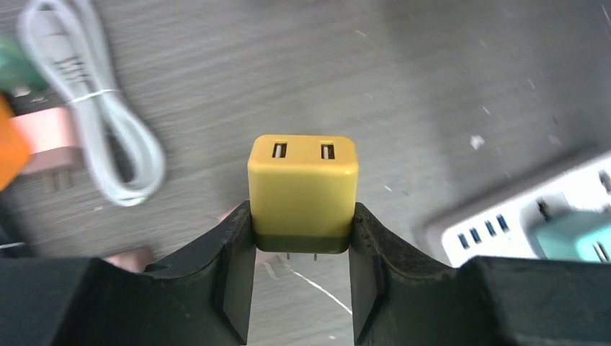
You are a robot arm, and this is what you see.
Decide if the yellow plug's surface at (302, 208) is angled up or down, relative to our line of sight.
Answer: down
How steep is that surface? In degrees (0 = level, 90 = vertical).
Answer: 30°
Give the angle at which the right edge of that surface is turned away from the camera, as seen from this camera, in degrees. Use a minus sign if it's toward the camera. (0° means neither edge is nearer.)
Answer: -3
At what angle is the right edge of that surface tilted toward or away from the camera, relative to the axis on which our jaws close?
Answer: 2° toward
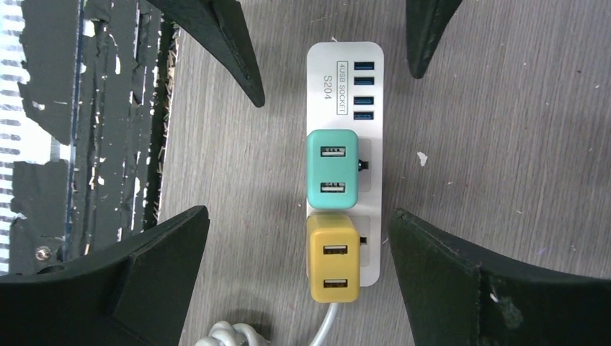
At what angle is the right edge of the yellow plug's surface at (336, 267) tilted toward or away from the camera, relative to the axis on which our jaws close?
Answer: 0°
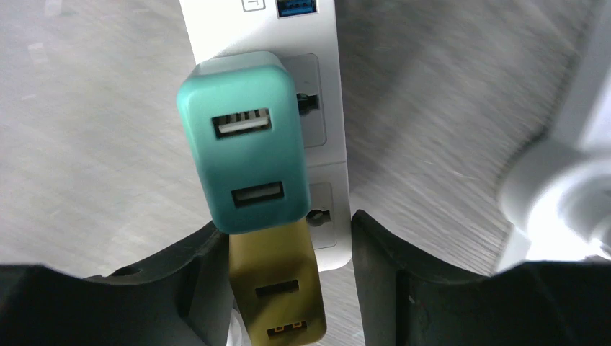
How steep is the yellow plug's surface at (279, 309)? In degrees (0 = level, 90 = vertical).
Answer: 12°
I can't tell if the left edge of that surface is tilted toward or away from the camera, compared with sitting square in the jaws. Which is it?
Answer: toward
